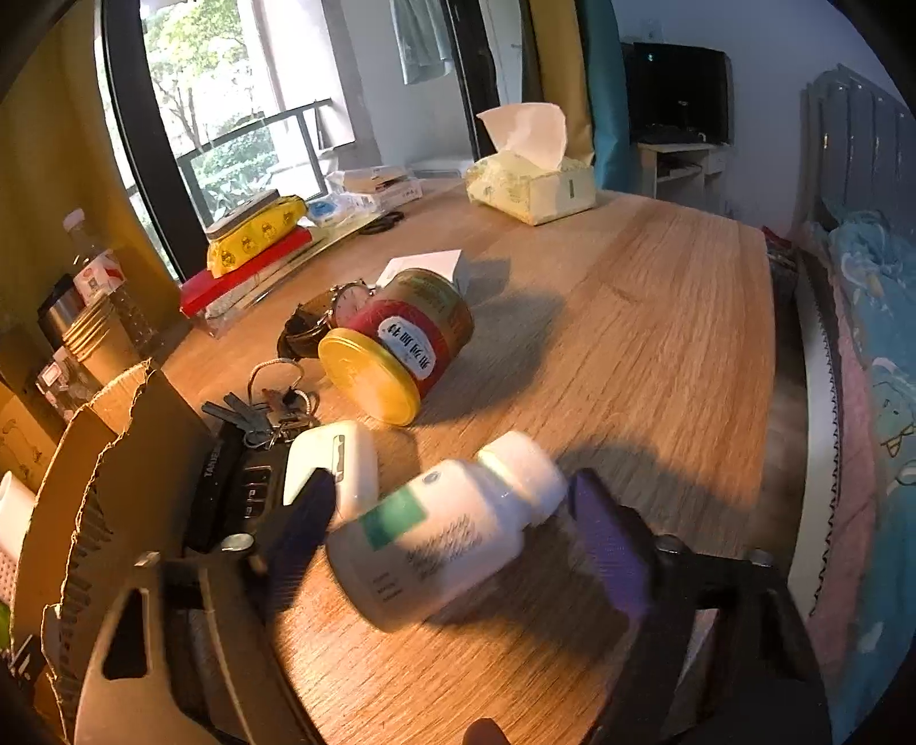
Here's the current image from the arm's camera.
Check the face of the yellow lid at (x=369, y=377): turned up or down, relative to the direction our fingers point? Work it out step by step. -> Normal (right, down, forward): (-0.47, 0.66, -0.59)
Fingers: (-0.01, -0.25, 0.97)
Result: Down
